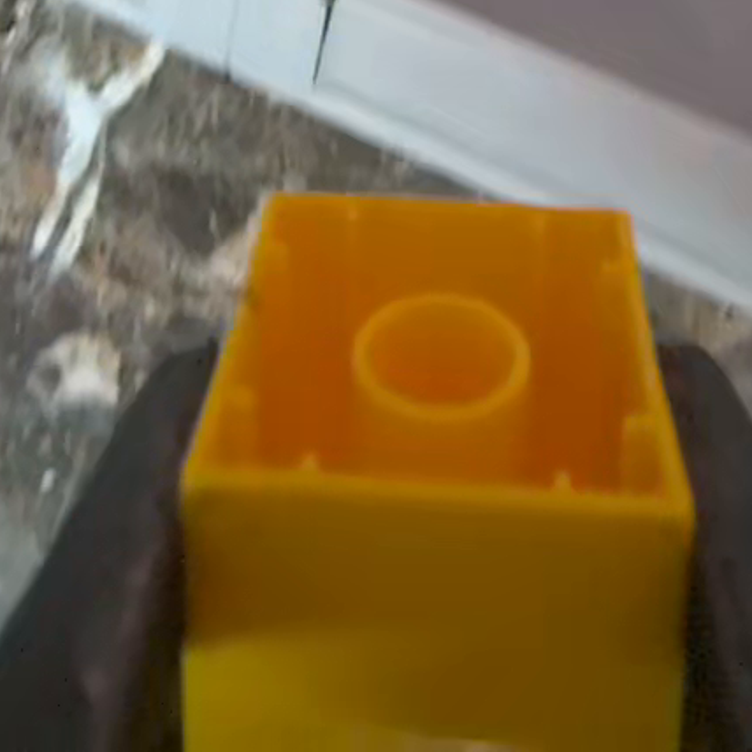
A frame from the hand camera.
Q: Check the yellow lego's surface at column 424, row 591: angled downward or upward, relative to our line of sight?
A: down
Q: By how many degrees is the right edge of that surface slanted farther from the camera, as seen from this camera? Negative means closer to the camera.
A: -7
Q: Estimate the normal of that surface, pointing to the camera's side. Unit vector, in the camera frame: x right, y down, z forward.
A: x=-0.11, y=0.63, z=-0.77
